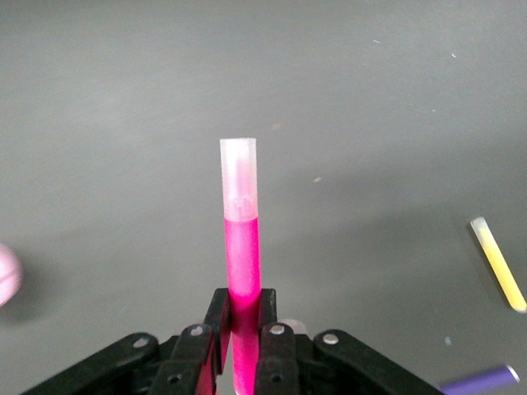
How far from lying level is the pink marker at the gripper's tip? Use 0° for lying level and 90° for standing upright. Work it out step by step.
Ends: upper (237, 139); lower (248, 394)
Axis, lower to upper (right, down, forward): [-0.03, -0.99, -0.15]
Up: [0.02, 0.19, -0.98]
Result: 2°.
